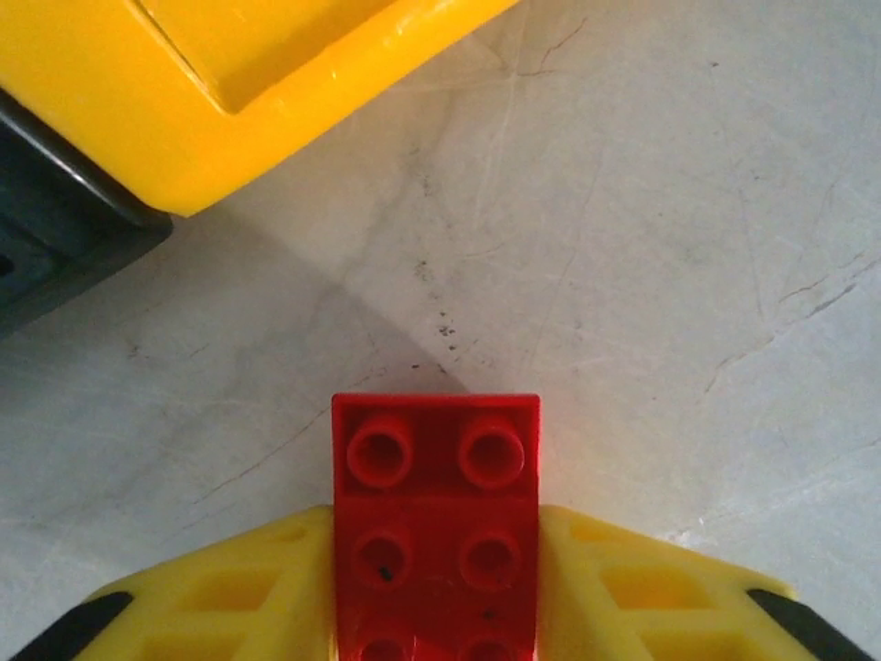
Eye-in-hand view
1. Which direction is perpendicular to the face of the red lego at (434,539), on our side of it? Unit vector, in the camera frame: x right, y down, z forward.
[-0.01, 0.02, -1.00]
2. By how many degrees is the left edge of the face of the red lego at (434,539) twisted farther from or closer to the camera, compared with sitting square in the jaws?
1° farther
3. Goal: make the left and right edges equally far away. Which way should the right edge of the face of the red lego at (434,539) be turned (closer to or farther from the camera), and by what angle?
turn it 1° farther from the camera
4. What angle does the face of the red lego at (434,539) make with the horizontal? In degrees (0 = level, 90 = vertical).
5°
